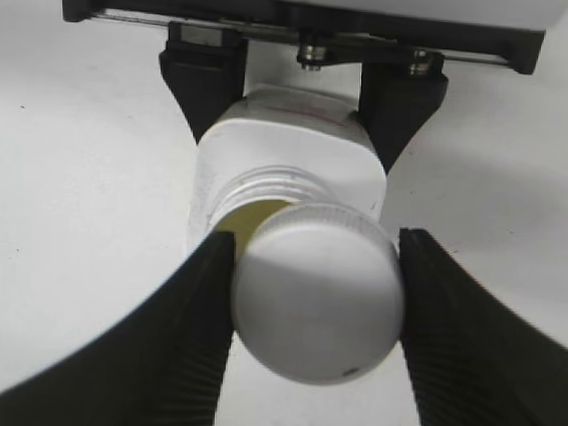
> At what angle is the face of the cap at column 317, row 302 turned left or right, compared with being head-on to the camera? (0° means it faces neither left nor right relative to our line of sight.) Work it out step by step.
Normal (right, down, forward): [-0.13, 0.18, -0.98]
Result: 4° left
